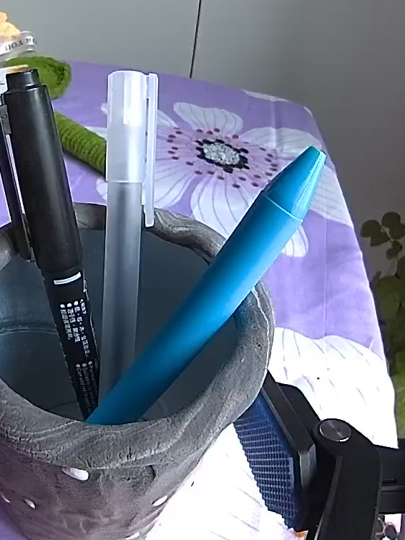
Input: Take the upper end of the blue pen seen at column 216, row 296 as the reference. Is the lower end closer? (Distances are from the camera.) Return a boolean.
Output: false
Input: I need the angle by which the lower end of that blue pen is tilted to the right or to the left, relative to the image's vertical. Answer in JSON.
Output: {"direction": "left", "degrees": 38}
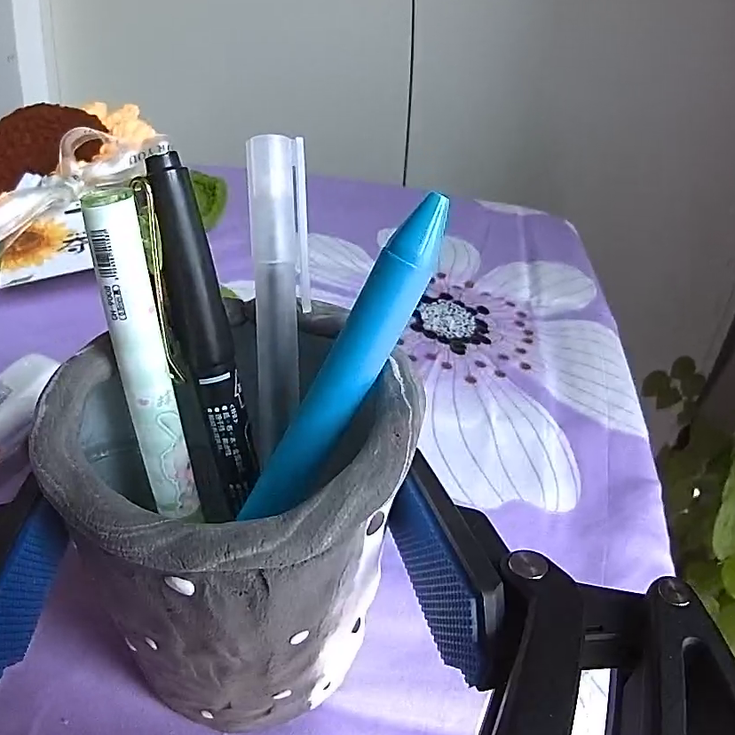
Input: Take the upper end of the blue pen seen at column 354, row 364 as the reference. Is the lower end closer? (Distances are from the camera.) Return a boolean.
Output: false
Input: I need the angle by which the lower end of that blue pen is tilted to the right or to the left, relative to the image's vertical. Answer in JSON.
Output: {"direction": "left", "degrees": 29}
